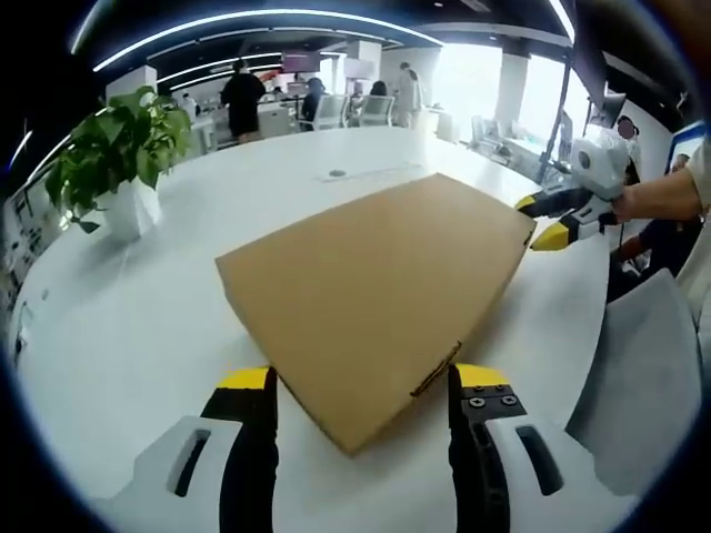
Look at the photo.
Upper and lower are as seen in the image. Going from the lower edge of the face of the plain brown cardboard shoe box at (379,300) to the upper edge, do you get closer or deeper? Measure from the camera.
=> Deeper.
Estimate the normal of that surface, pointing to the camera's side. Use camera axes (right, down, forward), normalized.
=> x=0.02, y=-0.74, z=-0.67
